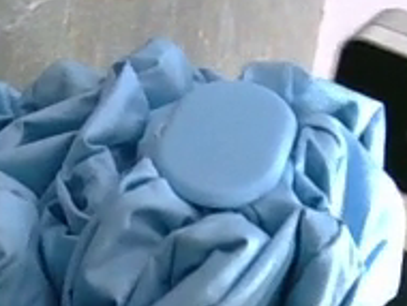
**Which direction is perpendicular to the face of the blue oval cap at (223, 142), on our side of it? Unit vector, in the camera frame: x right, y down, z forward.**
x=0.07, y=-0.71, z=-0.70

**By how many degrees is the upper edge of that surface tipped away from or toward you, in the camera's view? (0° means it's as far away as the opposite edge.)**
46° away

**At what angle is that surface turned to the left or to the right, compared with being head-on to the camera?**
7° right

